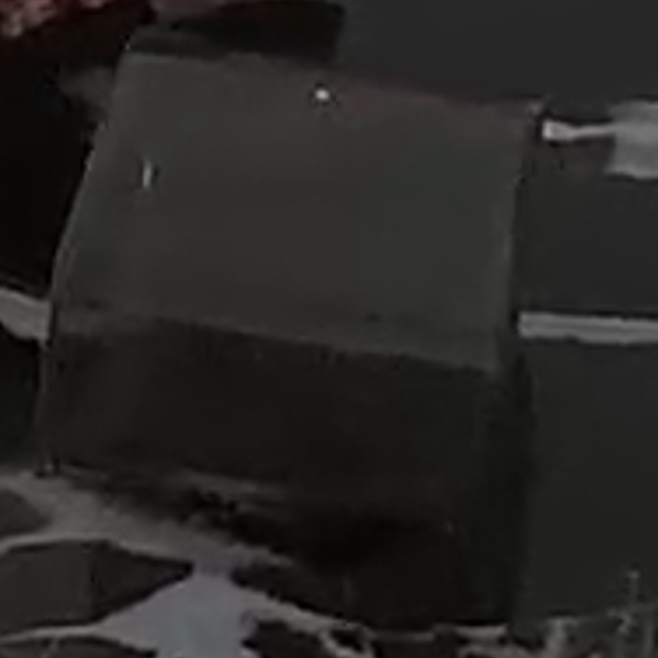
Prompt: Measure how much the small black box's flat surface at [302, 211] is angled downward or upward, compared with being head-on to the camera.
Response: up by 38 degrees

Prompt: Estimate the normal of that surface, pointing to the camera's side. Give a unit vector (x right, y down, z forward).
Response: (0.07, -0.57, -0.82)

